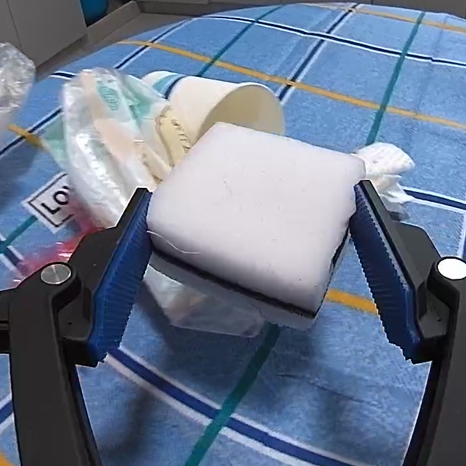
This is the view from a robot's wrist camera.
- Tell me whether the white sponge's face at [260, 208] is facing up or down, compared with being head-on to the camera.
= up
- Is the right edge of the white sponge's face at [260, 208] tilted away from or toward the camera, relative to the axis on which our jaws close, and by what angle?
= 0°
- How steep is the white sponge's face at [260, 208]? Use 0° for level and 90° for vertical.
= 6°
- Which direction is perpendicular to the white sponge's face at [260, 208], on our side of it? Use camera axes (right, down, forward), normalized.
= (-0.02, -0.60, -0.80)
